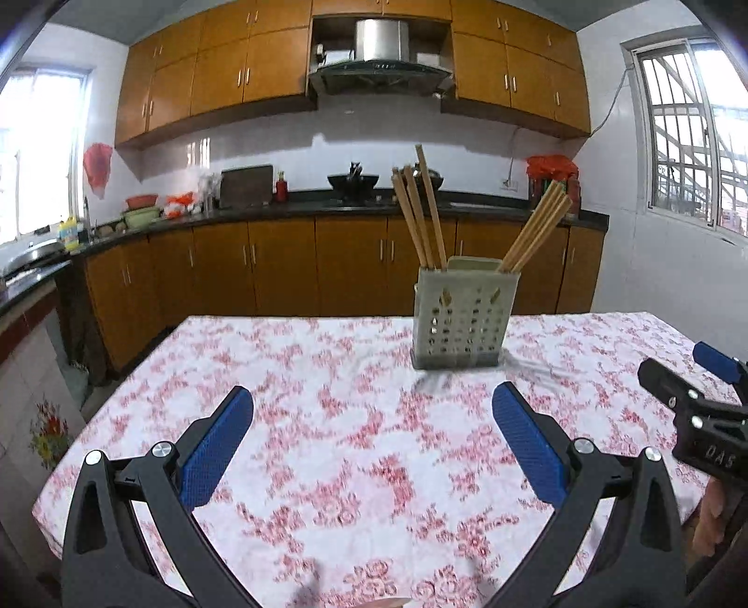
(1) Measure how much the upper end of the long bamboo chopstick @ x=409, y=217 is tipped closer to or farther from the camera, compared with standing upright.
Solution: Closer to the camera by 23°.
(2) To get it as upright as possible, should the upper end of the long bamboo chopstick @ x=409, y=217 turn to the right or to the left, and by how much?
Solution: Turn it to the right by 19°.
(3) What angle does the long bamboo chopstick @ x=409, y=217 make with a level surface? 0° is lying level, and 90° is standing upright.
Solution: 61°.
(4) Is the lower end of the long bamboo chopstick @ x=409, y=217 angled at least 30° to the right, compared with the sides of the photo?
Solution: No.
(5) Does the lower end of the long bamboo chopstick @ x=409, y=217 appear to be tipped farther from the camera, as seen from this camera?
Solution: Yes.
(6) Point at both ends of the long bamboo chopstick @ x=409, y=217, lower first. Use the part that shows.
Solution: x=424, y=267 and x=392, y=168
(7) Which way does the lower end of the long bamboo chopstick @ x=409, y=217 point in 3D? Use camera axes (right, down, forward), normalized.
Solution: (0.33, 0.69, 0.64)
